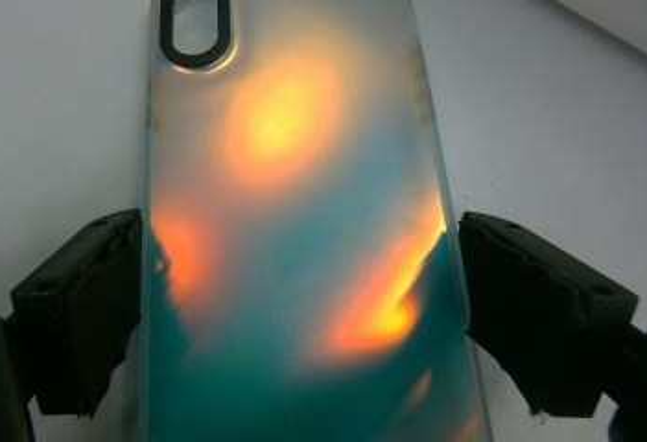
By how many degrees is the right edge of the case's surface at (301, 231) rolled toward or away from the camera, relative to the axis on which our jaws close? 0°
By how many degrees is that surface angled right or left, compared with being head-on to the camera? right by 5°
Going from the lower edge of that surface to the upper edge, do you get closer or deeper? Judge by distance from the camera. deeper
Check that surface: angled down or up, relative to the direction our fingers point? up
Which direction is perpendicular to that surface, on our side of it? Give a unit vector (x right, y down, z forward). (0.14, -0.36, -0.92)
